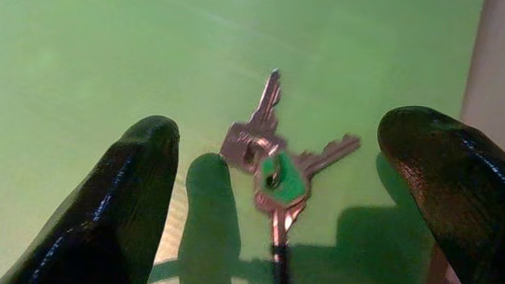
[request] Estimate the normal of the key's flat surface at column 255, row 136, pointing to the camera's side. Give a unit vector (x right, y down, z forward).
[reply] (0.02, -0.38, -0.92)
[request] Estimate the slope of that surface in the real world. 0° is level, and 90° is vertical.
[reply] 3 deg
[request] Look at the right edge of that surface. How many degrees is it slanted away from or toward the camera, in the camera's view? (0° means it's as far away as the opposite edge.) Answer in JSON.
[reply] {"direction": "away", "degrees": 2}
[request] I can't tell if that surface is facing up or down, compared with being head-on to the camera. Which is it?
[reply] up
